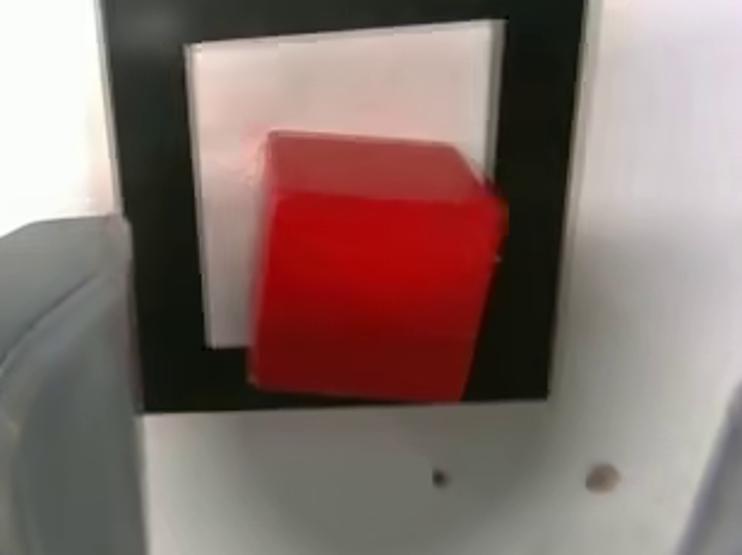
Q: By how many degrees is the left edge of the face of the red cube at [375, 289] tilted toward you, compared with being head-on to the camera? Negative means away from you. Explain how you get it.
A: Normal (right, down, forward): x=0.06, y=0.43, z=-0.90
Result: 4
